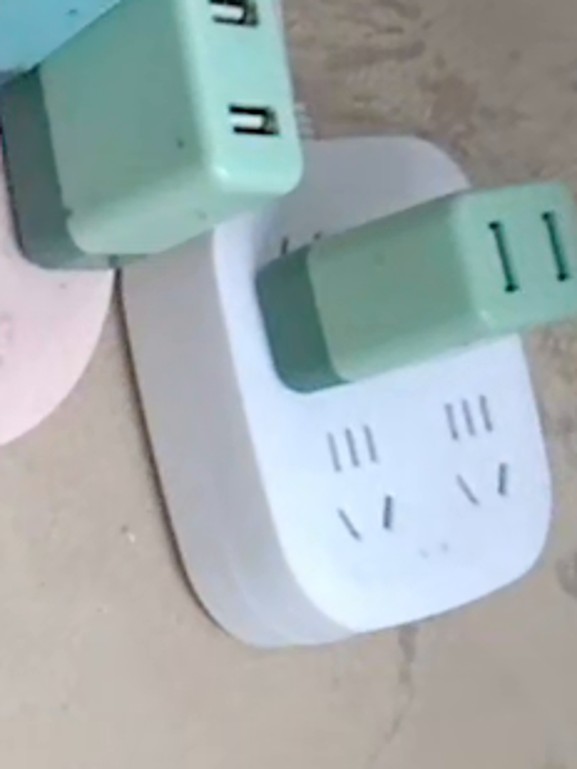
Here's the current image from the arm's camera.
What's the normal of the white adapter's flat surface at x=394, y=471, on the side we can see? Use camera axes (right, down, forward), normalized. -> [0.76, -0.23, -0.61]
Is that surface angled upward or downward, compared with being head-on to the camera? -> up
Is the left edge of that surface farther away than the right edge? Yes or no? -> no
